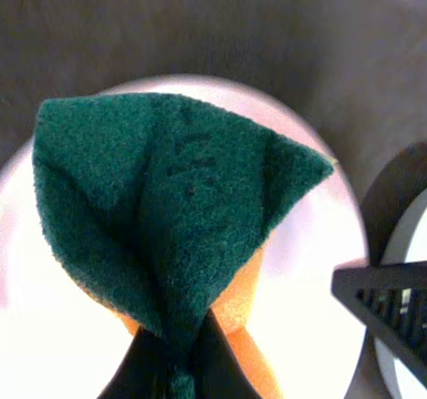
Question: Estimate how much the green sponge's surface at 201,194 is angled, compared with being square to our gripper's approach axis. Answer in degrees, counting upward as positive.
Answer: 34

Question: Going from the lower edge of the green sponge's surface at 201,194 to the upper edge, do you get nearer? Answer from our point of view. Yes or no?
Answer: no

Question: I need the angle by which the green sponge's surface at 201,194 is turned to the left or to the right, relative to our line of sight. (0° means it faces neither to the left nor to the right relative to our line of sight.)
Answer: 4° right

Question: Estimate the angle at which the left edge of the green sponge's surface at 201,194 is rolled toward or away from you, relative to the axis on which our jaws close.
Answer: 1° toward

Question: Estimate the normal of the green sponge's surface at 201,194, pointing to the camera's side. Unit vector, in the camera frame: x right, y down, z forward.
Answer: (0.10, -0.15, -0.98)

